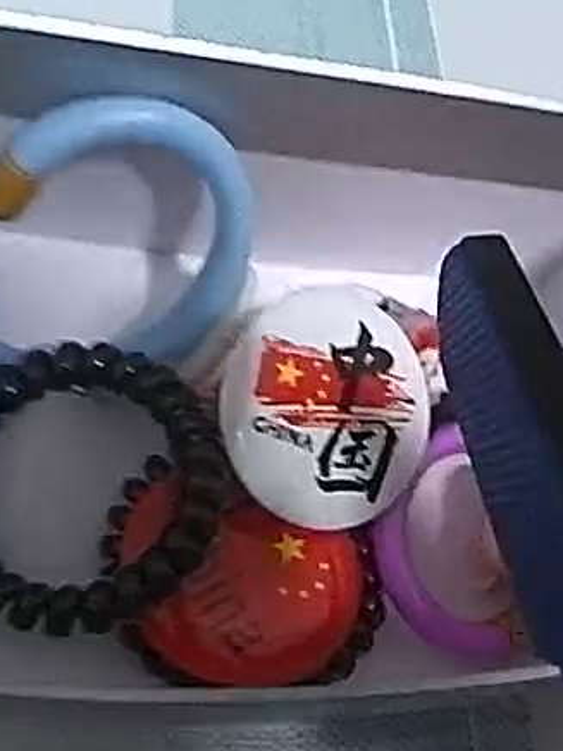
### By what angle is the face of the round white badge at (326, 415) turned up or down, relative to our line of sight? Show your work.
Normal (right, down, forward): [0.50, -0.07, -0.86]
Result: Up by 3 deg.

